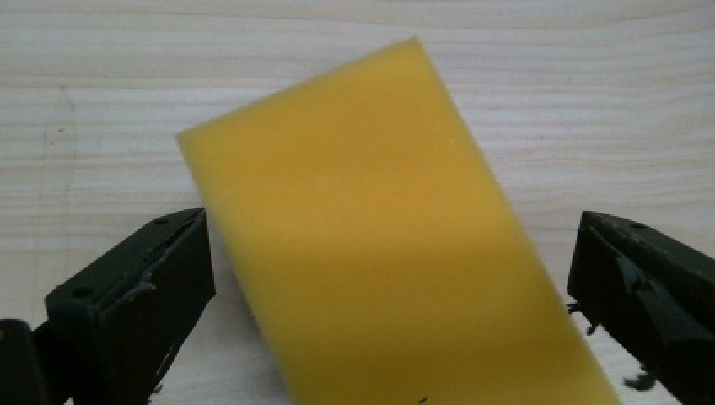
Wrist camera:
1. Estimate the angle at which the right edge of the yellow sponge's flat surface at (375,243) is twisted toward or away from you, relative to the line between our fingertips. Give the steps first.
Normal (right, down, forward): [0.01, -0.15, -0.99]
Line between the fingertips: [1.00, 0.00, 0.00]
Result: away by 1 deg
